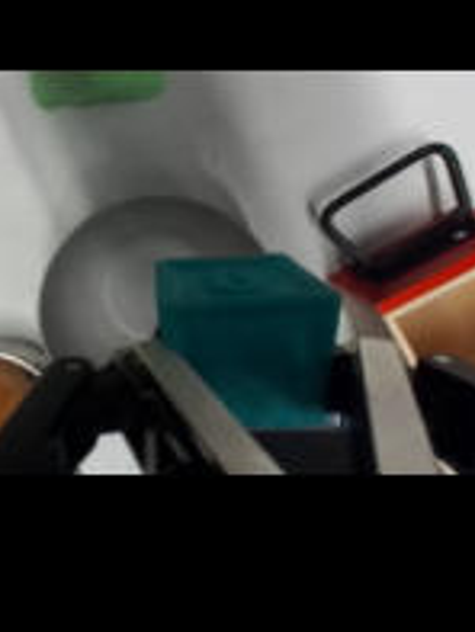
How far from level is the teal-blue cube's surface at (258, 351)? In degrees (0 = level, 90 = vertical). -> 4°.
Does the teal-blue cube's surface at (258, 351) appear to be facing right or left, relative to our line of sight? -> Right.
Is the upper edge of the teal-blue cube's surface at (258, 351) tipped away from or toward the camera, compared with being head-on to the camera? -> Toward.
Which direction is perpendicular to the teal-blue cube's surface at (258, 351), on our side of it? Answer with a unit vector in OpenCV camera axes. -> (0.27, 0.33, -0.90)
